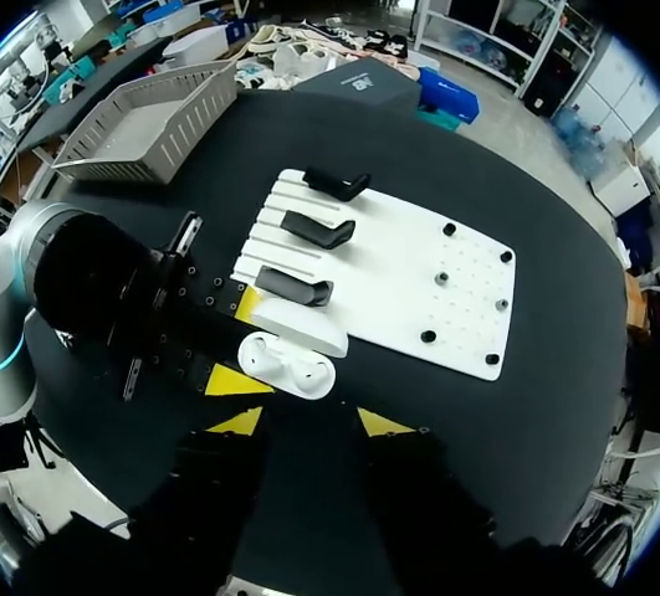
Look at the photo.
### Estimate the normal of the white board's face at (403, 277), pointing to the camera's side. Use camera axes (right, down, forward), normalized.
x=0.01, y=-0.22, z=-0.98

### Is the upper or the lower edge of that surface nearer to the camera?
the lower edge

